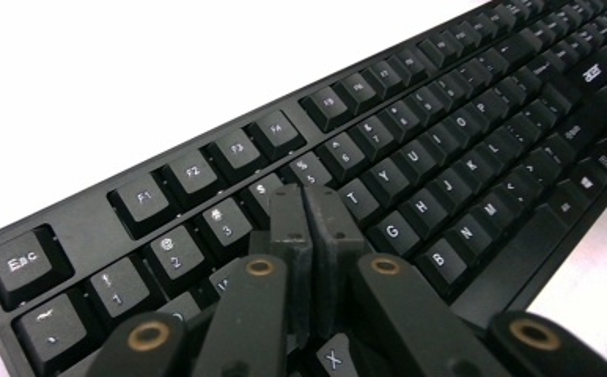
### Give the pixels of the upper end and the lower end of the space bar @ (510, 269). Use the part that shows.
(560, 214) and (464, 320)

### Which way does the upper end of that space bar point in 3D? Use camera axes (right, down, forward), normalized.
[0.75, -0.47, 0.47]

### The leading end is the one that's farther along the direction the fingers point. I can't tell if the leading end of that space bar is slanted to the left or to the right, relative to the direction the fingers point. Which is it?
Right.

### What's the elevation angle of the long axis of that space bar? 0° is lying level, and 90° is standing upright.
1°.

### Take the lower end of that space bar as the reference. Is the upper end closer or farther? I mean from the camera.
Farther.

